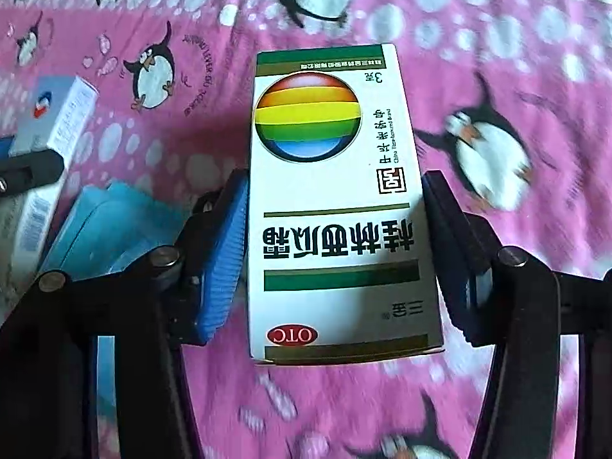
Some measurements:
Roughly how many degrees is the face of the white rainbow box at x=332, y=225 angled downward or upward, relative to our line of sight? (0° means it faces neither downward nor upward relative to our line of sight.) 16 degrees up
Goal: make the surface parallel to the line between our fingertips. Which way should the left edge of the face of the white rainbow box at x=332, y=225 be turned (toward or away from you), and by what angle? turn it 2 degrees toward me
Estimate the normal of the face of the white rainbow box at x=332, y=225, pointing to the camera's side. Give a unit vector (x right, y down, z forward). x=-0.08, y=-0.27, z=-0.96
